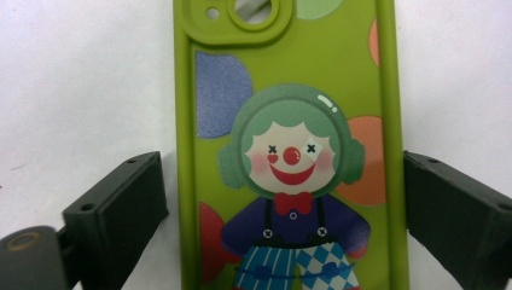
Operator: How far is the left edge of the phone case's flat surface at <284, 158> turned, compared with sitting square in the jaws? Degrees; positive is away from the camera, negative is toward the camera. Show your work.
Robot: Normal (right, down, forward): [-0.03, -0.04, -1.00]
Line between the fingertips: [1.00, 0.00, 0.00]
Result: 2
